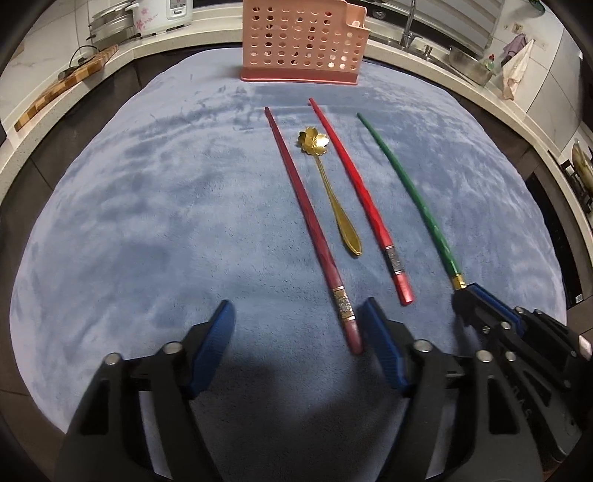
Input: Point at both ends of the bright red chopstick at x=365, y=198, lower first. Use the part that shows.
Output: x=408, y=305 and x=310, y=98
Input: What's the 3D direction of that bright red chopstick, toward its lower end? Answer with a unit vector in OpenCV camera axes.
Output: x=0.22, y=0.86, z=-0.45
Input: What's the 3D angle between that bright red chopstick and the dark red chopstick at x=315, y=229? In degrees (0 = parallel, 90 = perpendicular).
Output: 3°
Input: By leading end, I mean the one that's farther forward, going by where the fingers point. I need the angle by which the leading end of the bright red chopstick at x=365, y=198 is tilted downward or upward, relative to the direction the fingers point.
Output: 47° up
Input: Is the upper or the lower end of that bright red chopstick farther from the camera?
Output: upper
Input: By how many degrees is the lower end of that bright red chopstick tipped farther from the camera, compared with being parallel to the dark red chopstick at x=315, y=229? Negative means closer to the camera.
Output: -1
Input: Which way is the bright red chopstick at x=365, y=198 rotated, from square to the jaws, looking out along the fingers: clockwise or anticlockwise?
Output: anticlockwise
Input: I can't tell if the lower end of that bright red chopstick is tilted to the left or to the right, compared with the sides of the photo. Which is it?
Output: right
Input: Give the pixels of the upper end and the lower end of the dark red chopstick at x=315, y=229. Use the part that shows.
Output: x=266, y=107 and x=359, y=354
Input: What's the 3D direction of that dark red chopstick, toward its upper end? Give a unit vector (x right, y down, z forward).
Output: x=-0.27, y=-0.85, z=0.45
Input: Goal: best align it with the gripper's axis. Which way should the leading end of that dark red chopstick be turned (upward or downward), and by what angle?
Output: turn it 46° down
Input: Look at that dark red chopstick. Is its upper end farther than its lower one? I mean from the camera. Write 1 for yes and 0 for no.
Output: 1
